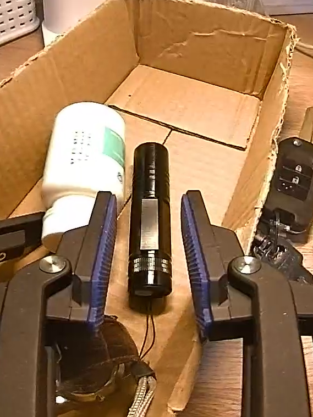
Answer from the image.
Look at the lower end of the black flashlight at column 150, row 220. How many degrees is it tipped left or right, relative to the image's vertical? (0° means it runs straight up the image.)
2° left
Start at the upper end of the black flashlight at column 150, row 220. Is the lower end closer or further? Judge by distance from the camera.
closer
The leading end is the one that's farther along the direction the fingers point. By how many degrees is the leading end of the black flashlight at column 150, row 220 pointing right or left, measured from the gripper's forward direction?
2° right
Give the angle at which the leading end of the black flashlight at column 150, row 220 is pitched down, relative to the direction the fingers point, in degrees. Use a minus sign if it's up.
-27
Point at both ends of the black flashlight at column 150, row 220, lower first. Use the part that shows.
column 148, row 297 and column 152, row 143
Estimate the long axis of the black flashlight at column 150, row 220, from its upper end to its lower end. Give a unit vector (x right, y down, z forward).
x=-0.01, y=0.85, z=-0.52
